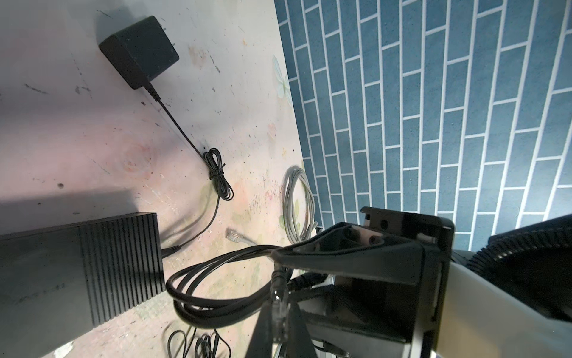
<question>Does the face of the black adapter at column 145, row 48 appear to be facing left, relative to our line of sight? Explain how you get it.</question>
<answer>Normal (right, down, forward): [0.90, -0.07, -0.42]
Result: no</answer>
